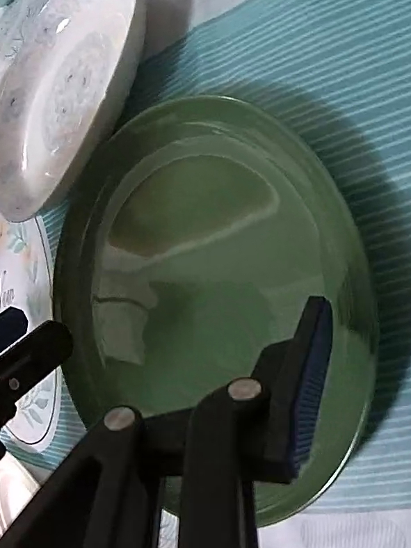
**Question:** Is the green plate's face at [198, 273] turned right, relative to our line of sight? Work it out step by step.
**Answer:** Normal (right, down, forward): x=-0.63, y=0.00, z=-0.78
Result: No

